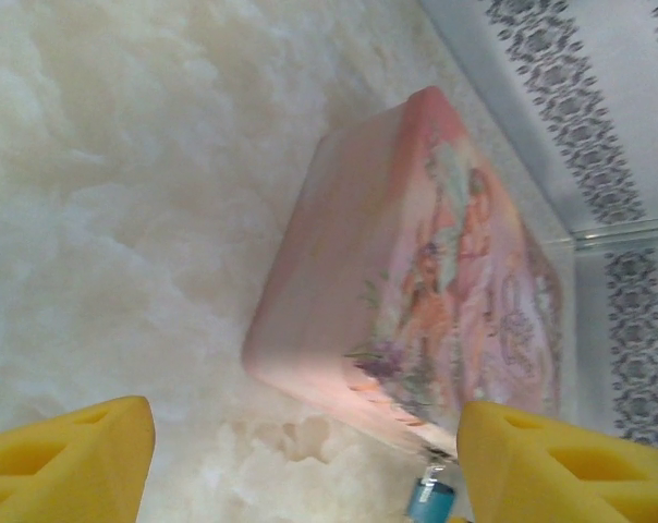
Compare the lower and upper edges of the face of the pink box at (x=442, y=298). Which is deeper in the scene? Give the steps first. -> Normal (right, down, forward): (0.74, -0.12, -0.66)
Result: upper
